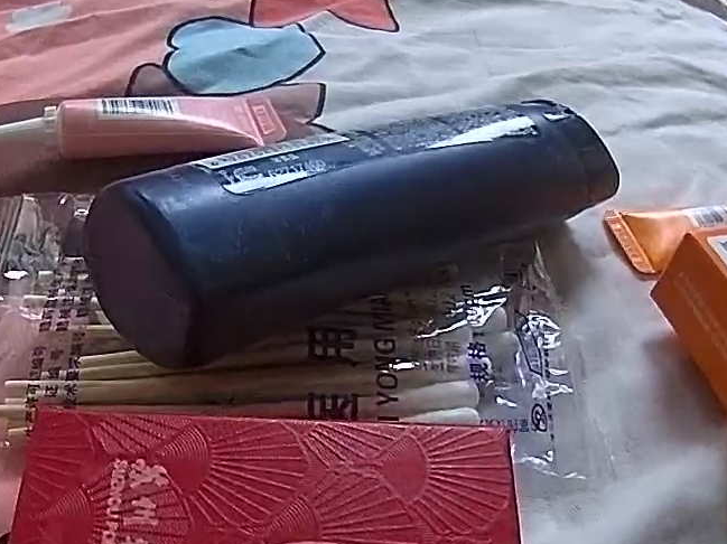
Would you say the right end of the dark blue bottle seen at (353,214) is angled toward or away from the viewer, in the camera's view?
Away.
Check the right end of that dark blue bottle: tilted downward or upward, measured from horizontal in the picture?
Up.
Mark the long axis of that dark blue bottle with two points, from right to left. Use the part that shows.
(610,144) and (98,299)
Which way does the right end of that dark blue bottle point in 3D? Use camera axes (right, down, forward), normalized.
x=0.71, y=-0.27, z=0.64
